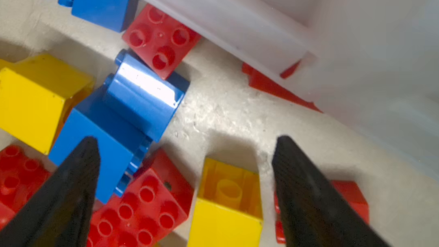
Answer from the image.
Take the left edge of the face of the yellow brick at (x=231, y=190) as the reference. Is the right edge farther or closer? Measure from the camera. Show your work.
Normal (right, down, forward): x=0.22, y=-0.85, z=-0.47
Result: farther
